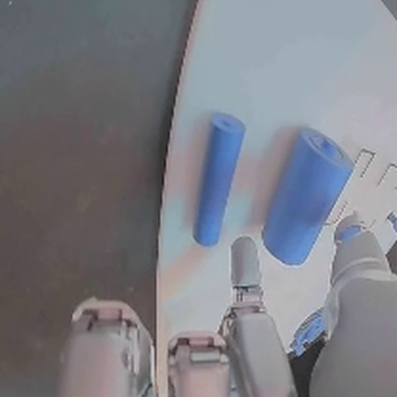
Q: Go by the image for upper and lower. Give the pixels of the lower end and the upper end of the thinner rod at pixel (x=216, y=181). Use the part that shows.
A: (x=203, y=246) and (x=231, y=116)
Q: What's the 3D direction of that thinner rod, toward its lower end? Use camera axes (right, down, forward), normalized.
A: [-0.16, 0.80, 0.58]
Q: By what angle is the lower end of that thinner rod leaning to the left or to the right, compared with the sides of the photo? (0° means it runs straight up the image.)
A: left by 12 degrees
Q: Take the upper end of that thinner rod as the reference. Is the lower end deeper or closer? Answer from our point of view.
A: deeper
